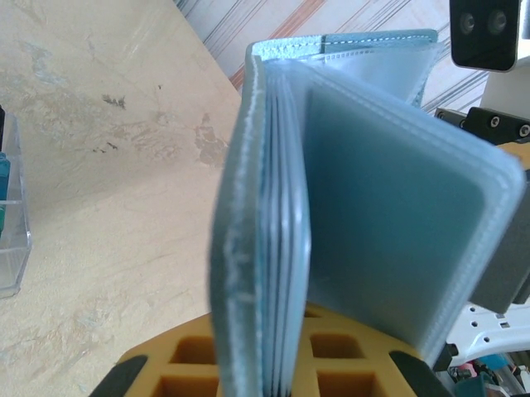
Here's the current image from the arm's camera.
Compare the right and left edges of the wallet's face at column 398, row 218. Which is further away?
the left edge
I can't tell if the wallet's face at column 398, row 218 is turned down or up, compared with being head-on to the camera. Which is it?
down
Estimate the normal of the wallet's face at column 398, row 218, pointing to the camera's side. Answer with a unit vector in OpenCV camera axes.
x=-0.66, y=0.22, z=-0.72
